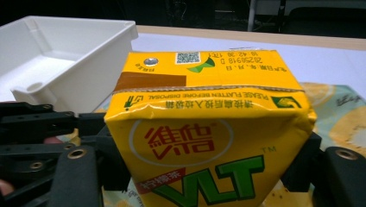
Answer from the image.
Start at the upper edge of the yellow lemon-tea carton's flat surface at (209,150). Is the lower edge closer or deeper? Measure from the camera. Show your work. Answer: Normal (right, down, forward): x=0.00, y=0.59, z=-0.81
Result: Deeper
